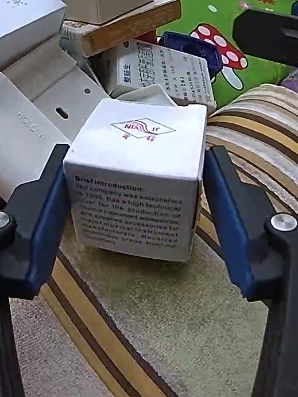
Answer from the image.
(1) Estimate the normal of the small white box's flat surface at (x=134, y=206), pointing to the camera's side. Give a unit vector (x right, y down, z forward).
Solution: x=-0.15, y=0.70, z=-0.70
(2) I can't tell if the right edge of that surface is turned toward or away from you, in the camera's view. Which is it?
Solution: Toward.
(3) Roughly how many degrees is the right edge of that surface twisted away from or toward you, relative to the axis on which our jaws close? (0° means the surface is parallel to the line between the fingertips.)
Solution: Toward by 11 deg.
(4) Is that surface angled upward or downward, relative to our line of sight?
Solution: Down.
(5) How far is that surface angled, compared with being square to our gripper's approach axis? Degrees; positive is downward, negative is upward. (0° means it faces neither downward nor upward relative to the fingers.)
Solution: 8
